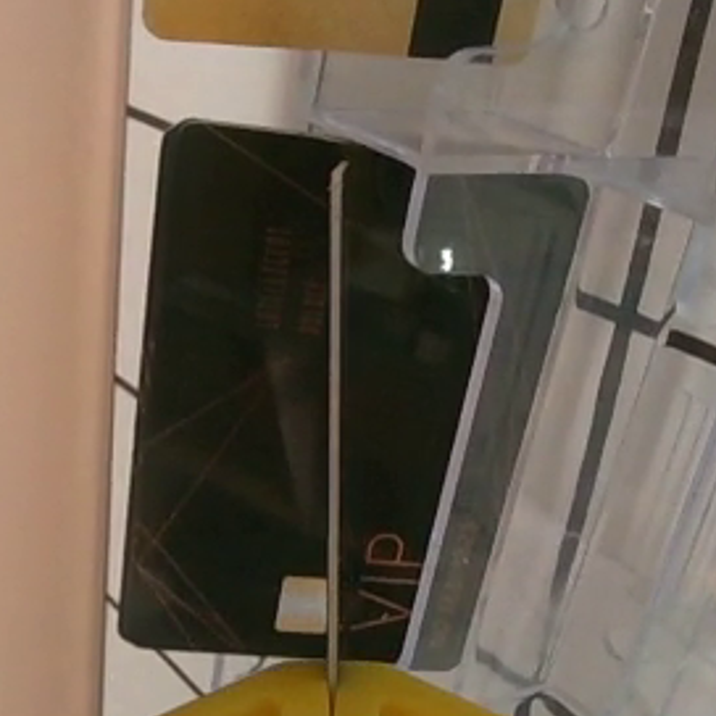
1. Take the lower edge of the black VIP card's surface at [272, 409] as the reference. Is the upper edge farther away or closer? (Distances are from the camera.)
Closer.
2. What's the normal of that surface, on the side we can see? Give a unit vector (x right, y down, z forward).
(0.05, 0.43, -0.90)
